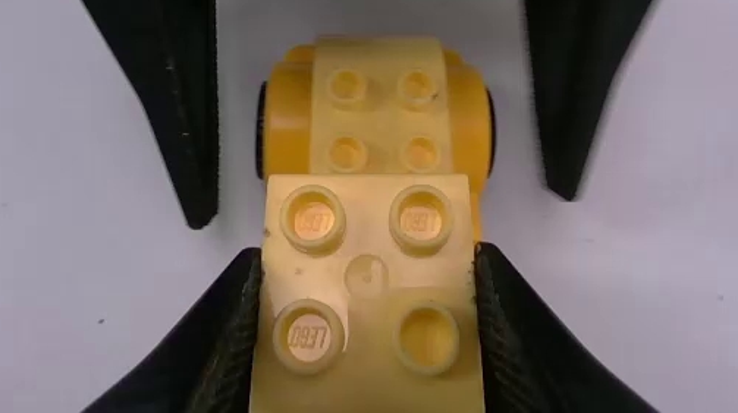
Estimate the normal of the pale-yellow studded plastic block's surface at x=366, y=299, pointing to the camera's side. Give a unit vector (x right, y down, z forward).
(0.01, -0.30, -0.95)
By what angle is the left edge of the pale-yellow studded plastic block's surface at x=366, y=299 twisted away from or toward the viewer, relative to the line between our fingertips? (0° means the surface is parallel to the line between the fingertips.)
Toward by 1°.
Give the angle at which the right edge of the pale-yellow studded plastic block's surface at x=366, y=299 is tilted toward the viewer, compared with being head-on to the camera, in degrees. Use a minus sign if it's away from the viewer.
0
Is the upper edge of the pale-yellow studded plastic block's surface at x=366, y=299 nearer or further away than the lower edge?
Further away.
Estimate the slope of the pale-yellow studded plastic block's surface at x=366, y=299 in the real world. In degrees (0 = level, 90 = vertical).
4°.
